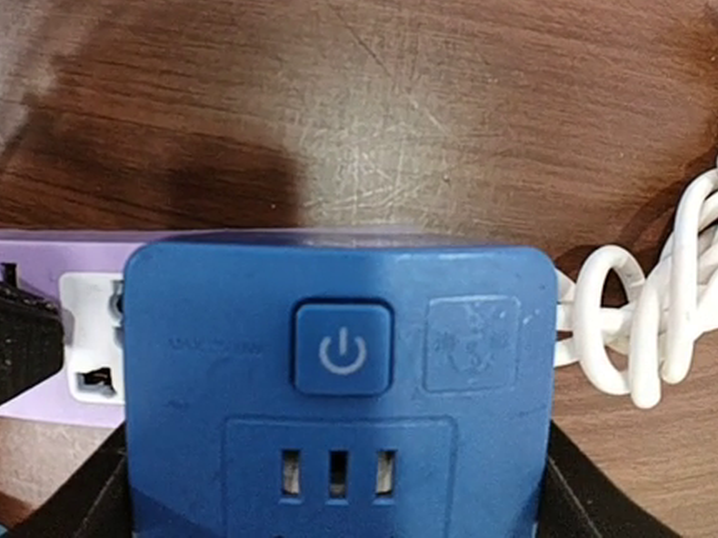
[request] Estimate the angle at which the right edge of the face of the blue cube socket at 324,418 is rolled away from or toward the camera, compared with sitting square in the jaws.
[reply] away by 1 degree
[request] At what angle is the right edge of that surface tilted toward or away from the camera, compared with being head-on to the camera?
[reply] 0 degrees
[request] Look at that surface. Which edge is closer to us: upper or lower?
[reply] upper
